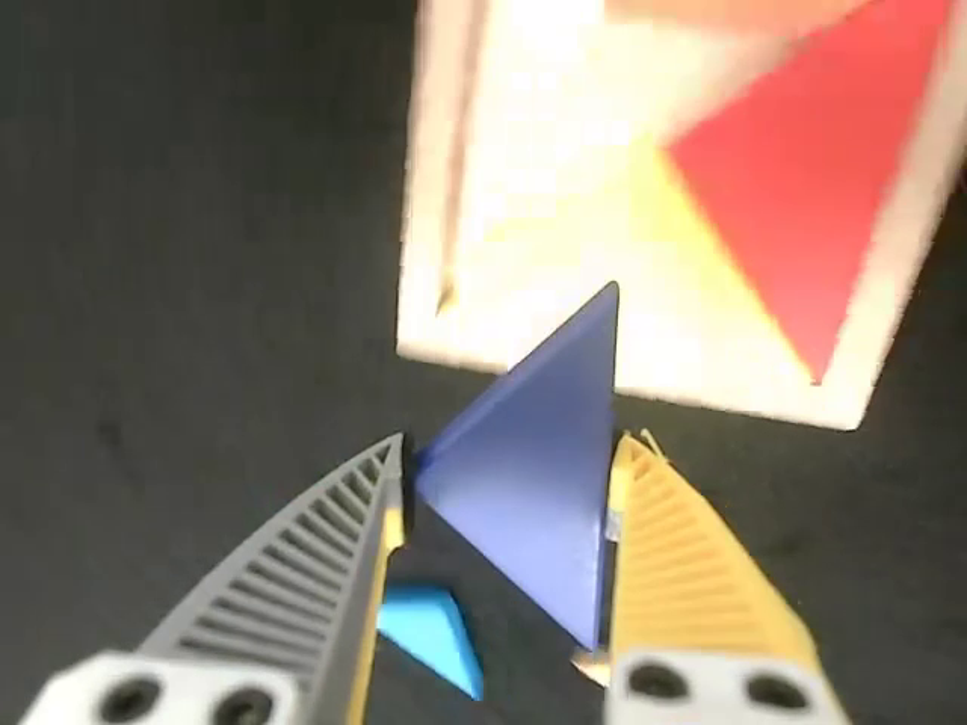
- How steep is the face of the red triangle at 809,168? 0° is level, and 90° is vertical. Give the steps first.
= Normal (right, down, forward): [-0.25, 0.34, -0.91]
Up: [-0.26, 0.34, -0.90]
Result: 1 deg
